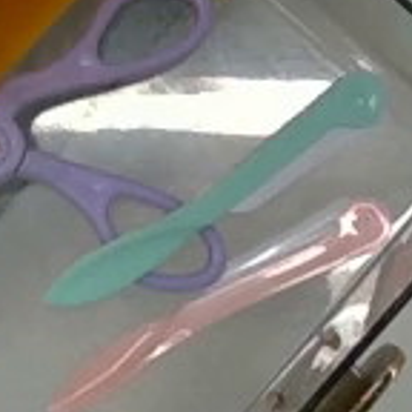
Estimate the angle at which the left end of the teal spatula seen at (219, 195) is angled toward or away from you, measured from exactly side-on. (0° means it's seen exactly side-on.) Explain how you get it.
Ends: left (55, 313); right (380, 79)
Axis, right to left (right, down, forward): x=-0.81, y=0.58, z=-0.11
Result: 7 degrees toward.
